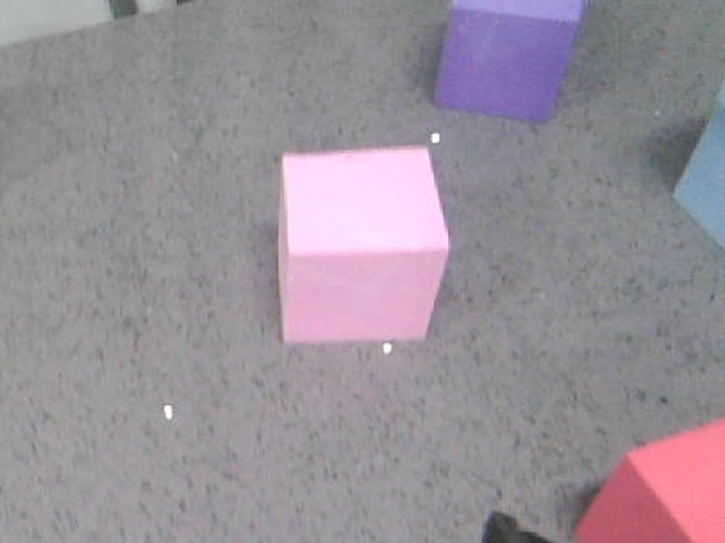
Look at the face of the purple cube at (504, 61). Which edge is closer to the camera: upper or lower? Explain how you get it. Normal (right, down, forward): x=-0.22, y=0.70, z=-0.68
Result: The upper edge.
